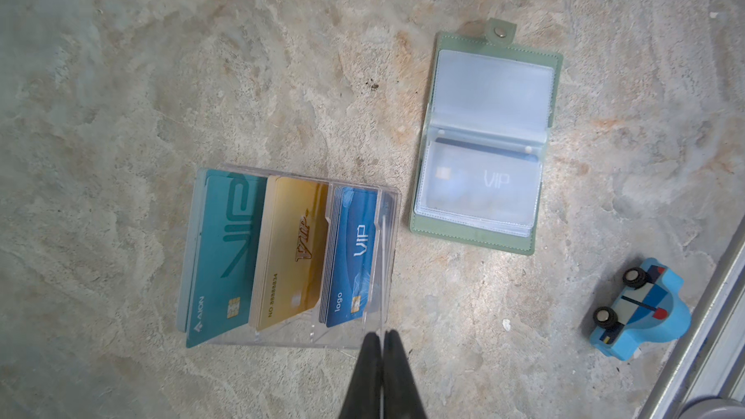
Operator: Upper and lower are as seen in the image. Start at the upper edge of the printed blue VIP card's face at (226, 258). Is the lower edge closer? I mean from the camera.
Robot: No
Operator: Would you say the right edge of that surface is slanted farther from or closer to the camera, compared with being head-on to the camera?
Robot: Farther
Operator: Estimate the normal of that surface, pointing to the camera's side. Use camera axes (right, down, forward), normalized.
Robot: x=0.88, y=0.13, z=-0.45
